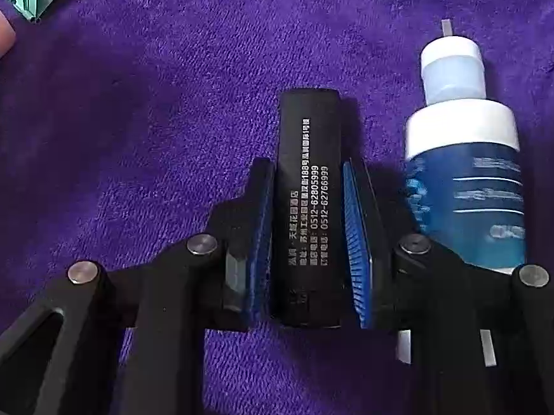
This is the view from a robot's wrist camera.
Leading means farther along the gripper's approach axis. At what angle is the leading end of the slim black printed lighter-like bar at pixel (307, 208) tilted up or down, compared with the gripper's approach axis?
43° up
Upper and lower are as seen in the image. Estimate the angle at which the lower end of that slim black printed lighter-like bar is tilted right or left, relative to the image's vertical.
1° left
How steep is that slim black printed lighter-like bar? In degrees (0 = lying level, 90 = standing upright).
2°
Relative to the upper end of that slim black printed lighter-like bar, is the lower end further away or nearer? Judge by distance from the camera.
nearer
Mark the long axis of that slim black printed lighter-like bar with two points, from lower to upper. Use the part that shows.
(304, 327) and (309, 88)
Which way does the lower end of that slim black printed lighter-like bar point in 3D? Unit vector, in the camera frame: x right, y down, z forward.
[-0.05, 0.98, -0.21]
